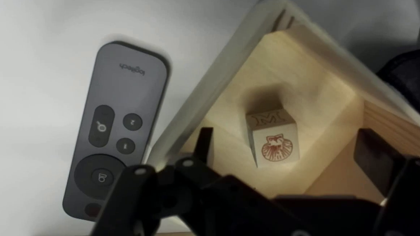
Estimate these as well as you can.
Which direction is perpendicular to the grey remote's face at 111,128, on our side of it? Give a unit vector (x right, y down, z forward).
(0.03, 0.34, -0.94)
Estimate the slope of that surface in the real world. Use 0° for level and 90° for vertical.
1 degree
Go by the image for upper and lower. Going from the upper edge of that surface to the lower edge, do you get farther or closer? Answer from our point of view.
farther
